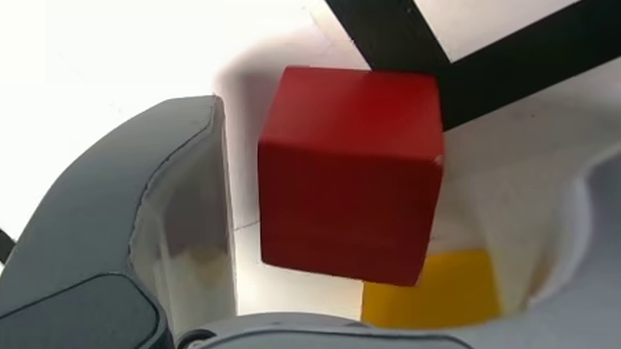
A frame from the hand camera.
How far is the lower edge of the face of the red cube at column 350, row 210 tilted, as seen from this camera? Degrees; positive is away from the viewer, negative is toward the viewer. 34
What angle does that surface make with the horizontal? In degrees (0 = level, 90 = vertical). 7°
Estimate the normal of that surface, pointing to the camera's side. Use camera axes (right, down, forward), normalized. x=-0.16, y=0.50, z=-0.85
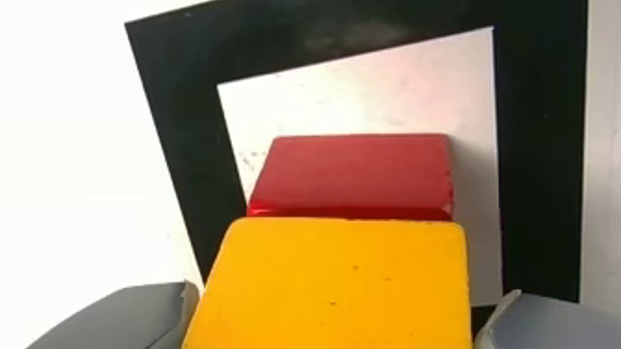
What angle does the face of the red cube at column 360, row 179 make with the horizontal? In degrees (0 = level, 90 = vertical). 90°
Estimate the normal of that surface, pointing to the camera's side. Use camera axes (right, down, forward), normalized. x=-0.03, y=-0.92, z=-0.40
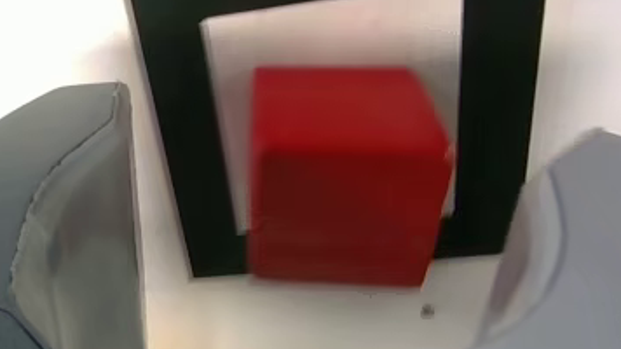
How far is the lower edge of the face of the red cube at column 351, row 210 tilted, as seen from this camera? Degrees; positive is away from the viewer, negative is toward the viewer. 41
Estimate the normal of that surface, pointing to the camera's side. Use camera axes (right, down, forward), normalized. x=0.06, y=0.61, z=-0.79
